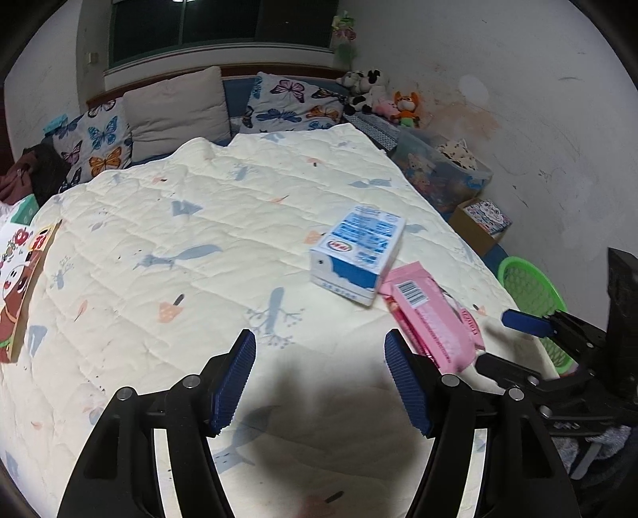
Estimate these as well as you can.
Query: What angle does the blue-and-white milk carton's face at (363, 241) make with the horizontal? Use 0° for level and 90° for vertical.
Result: 9°
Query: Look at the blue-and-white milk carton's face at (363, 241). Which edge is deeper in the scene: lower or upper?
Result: upper
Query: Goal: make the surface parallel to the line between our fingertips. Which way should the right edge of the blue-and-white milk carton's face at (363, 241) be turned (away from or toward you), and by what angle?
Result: turn it 2° toward me
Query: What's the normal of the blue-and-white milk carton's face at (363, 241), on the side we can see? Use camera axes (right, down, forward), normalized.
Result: (0.05, -0.75, -0.66)
